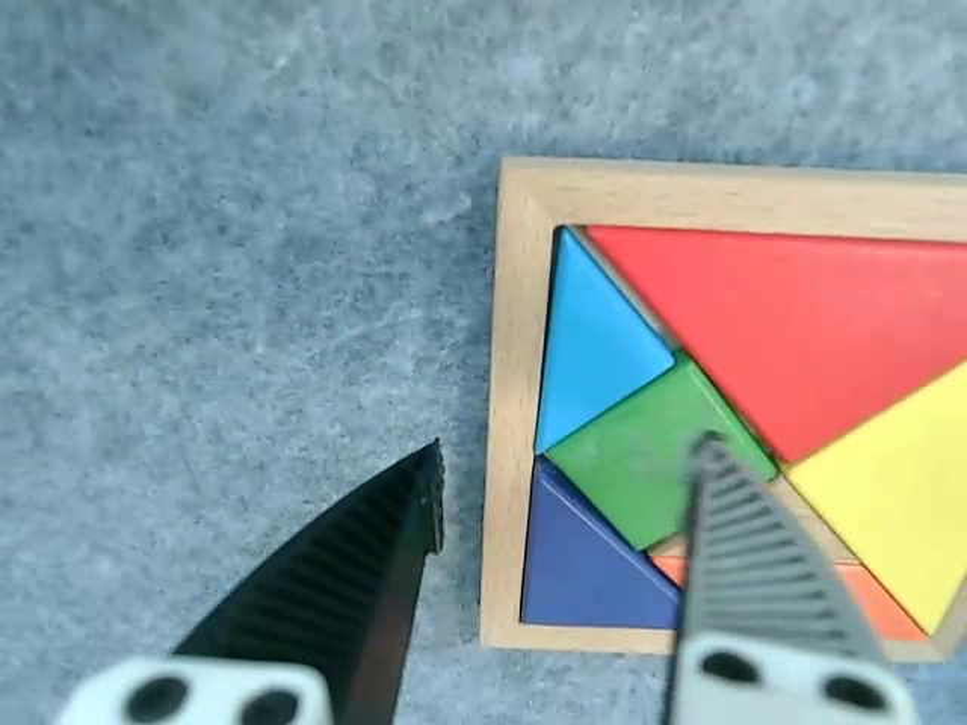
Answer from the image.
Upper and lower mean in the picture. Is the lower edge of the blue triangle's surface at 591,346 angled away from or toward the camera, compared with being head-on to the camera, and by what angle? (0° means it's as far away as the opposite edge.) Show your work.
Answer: Normal (right, down, forward): [-0.04, 0.46, -0.89]
Result: away from the camera by 26 degrees
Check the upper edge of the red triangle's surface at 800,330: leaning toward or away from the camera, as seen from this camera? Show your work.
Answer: Normal (right, down, forward): [-0.03, 0.46, -0.89]
Result: toward the camera
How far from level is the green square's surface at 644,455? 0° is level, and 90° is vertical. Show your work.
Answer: Normal (right, down, forward): [-0.05, 0.47, -0.88]
Up: [-0.03, 0.47, -0.88]
Result: 1 degree
